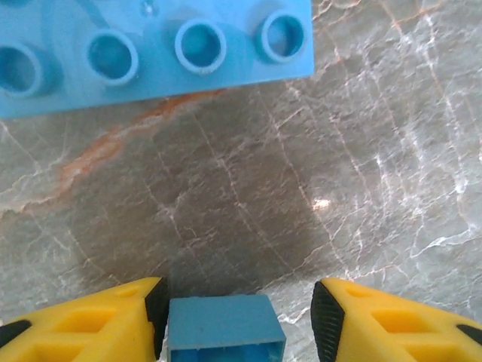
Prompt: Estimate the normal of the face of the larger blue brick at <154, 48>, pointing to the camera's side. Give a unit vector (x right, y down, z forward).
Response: [0.19, 0.31, -0.93]

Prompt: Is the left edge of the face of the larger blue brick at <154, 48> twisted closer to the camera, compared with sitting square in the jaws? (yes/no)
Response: yes

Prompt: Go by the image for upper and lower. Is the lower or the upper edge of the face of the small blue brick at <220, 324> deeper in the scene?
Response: upper

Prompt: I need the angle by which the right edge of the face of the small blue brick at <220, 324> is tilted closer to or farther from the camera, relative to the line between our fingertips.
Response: 7 degrees farther

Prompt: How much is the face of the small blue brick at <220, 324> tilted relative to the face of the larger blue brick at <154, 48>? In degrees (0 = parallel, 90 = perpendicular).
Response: 87 degrees

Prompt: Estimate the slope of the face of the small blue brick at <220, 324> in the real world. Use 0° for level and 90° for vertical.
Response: 87 degrees

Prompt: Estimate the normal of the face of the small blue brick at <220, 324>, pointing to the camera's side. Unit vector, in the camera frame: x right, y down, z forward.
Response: [0.11, -0.96, -0.24]

